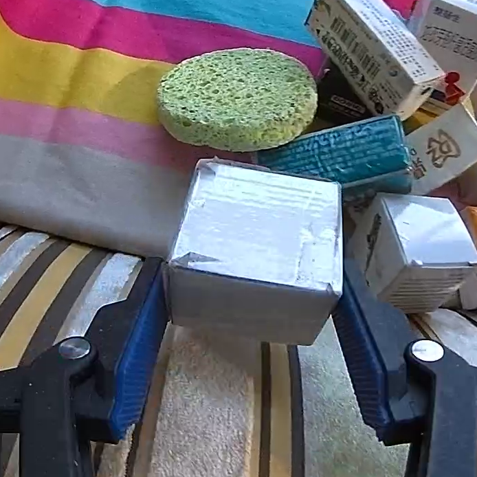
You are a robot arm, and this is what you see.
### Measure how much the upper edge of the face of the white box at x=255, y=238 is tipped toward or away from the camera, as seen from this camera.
33° away from the camera

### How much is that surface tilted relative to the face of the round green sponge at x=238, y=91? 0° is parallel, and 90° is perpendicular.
9°

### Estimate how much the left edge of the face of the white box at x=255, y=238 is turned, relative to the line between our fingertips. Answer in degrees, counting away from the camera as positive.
-4

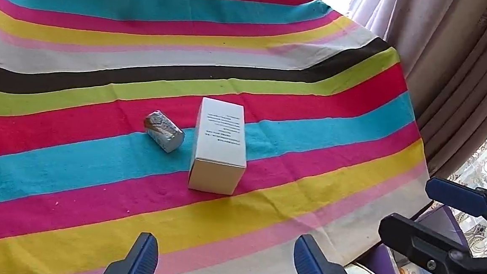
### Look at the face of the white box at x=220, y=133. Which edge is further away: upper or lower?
the upper edge

